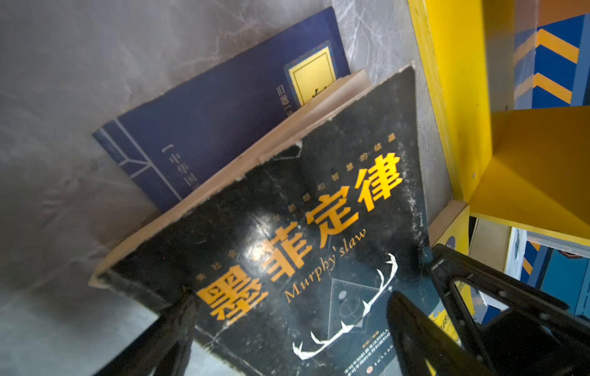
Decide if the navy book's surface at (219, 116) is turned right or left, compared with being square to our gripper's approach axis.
right
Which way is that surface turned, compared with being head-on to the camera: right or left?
right
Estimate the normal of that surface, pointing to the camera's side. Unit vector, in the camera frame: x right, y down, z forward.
[0.51, 0.23, -0.83]
